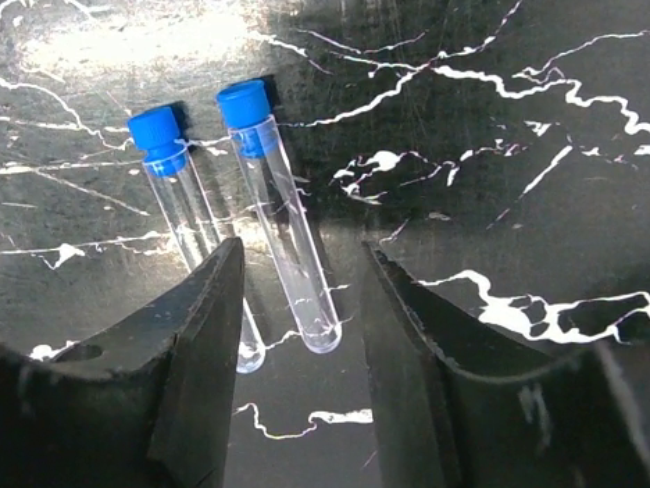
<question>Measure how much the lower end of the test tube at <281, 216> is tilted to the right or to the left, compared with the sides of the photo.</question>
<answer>18° to the right</answer>
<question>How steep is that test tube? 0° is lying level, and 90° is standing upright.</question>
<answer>7°</answer>
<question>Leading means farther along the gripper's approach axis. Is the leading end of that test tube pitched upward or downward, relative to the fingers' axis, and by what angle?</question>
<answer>68° upward</answer>
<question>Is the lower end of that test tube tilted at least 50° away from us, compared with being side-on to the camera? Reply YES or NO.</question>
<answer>NO</answer>
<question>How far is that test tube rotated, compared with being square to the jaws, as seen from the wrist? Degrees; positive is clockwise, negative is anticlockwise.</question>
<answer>-15</answer>
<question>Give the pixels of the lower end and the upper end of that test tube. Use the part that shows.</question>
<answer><325, 352> and <239, 83></answer>
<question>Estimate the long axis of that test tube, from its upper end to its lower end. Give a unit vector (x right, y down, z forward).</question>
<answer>(0.23, 0.80, 0.55)</answer>
